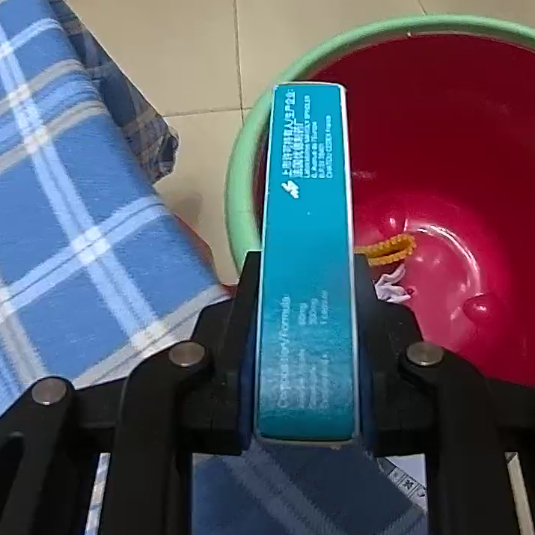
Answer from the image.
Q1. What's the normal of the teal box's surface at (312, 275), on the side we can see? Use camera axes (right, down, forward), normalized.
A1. [-0.07, -0.37, -0.93]

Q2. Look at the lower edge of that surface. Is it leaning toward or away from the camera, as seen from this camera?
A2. Toward the camera

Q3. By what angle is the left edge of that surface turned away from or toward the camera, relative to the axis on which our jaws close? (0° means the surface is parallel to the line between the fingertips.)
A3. 0°

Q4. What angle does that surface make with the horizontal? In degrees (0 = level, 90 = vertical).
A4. 2°

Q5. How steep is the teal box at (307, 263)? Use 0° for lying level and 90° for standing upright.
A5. 0°

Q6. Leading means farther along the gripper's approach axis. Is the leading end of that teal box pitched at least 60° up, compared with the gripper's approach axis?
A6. Nope

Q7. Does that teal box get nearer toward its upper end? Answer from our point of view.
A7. Nope

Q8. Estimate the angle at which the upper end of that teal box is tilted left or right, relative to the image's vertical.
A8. 2° right

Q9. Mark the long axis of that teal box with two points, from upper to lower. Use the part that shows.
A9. (312, 82) and (302, 443)

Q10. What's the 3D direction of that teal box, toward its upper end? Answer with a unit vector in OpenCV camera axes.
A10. [0.07, -0.93, 0.37]

